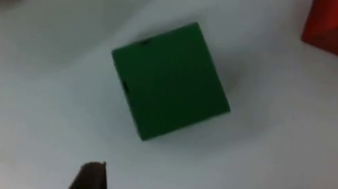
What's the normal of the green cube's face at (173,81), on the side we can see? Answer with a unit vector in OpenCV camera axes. (0.10, -0.01, -0.99)
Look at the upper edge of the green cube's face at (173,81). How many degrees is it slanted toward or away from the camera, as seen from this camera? 3 deg away
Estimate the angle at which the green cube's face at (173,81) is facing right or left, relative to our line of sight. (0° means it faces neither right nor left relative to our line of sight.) 7 deg right
